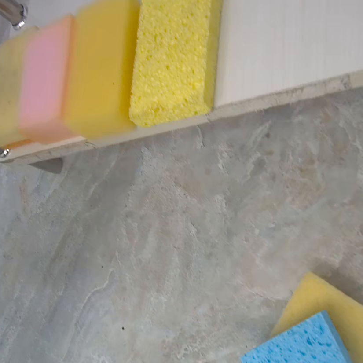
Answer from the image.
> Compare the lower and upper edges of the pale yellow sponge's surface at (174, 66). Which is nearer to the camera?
Lower.
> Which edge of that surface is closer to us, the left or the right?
Right.
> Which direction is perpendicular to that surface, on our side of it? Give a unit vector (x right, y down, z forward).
x=-0.59, y=-0.31, z=-0.75
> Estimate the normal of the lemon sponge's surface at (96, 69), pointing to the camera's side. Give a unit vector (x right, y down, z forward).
x=-0.58, y=-0.31, z=-0.76
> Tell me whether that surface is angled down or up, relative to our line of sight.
Up.
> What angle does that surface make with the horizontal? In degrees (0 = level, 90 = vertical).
1 degree.
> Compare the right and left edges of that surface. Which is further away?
Left.
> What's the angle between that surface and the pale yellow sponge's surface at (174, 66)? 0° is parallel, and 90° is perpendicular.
1 degree.
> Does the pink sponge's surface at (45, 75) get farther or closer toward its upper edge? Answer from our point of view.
Farther.
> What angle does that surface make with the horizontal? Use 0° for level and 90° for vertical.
0 degrees.
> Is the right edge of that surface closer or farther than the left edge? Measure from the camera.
Closer.
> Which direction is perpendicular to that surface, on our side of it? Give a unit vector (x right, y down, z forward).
x=-0.59, y=-0.31, z=-0.74
